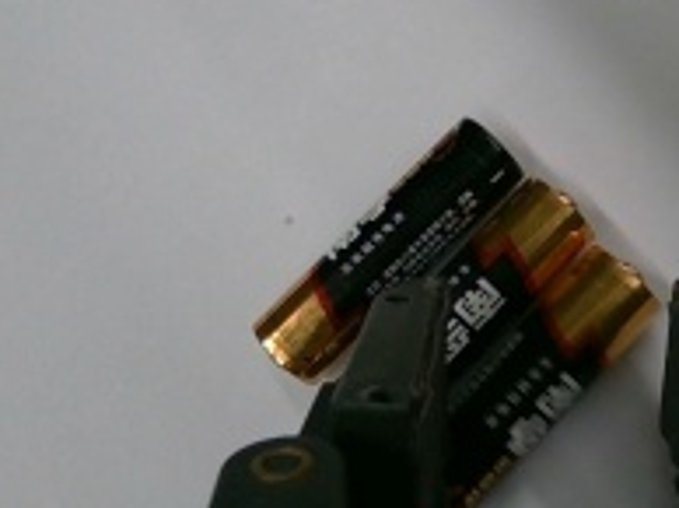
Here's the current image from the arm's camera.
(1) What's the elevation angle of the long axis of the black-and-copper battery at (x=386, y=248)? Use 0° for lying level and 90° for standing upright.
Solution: 0°
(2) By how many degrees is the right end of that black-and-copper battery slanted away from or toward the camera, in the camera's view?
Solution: 4° toward the camera
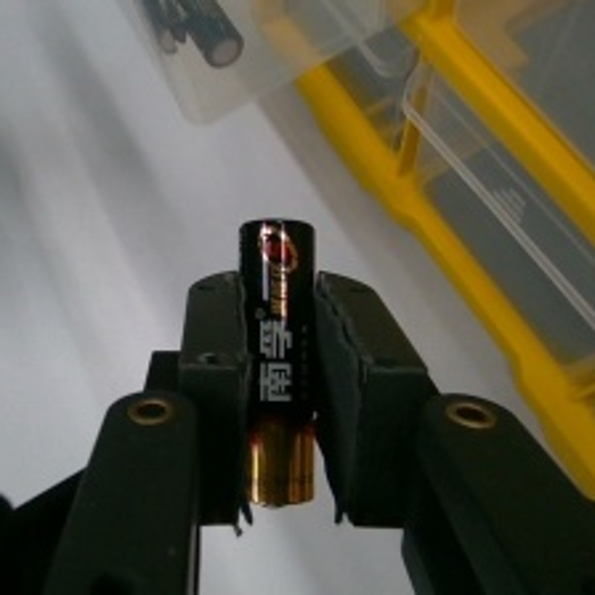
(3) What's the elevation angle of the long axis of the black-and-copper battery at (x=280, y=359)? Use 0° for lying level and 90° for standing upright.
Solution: 8°
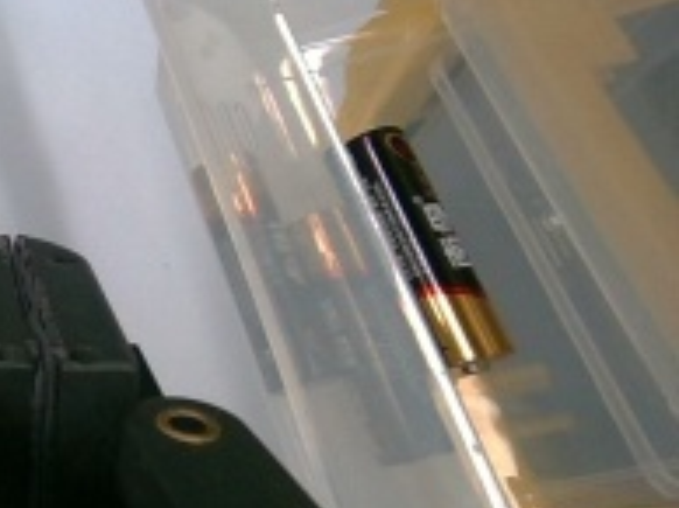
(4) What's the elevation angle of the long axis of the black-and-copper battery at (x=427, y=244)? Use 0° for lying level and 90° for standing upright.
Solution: 2°
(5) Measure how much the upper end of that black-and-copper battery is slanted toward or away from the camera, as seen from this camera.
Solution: 11° away from the camera
